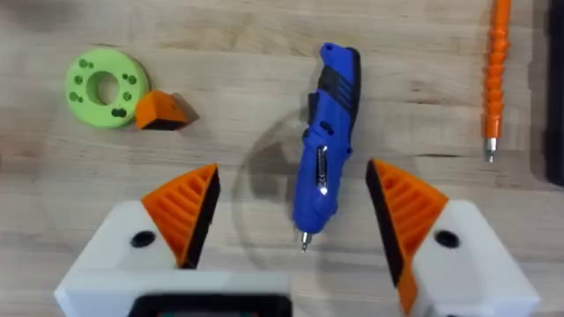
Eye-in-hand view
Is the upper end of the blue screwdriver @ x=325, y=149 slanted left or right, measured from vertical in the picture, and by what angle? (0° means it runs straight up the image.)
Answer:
Right by 11 degrees.
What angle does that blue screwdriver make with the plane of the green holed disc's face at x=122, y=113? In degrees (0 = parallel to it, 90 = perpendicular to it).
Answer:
2 degrees.
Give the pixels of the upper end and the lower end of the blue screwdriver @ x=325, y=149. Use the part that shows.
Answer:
x=346, y=45 and x=305, y=252
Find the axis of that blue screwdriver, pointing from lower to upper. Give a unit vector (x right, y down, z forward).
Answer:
(0.19, -0.98, -0.04)
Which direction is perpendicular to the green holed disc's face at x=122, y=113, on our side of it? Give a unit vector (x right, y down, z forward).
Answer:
(-0.01, 0.08, -1.00)
